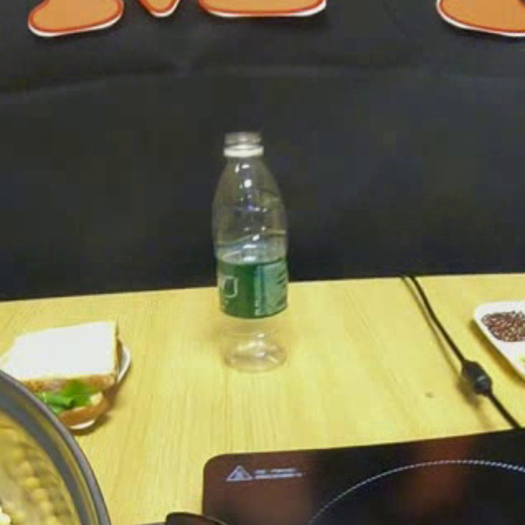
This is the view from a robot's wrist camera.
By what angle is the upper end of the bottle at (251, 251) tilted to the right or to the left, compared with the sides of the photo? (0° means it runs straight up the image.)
2° to the left
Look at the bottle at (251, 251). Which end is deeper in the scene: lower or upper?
the lower end
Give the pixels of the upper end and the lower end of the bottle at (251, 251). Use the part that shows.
(243, 132) and (254, 370)
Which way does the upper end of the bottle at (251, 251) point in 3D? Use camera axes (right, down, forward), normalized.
(-0.02, -0.97, -0.23)
